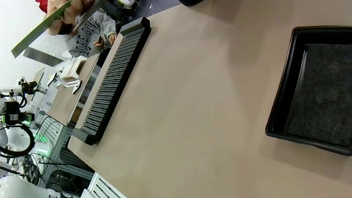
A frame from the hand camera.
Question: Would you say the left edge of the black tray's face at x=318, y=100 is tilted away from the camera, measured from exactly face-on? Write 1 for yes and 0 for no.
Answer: 1

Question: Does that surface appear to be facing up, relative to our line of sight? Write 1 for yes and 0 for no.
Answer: 1

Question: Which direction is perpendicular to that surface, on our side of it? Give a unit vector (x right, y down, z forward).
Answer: x=-0.73, y=-0.46, z=-0.51

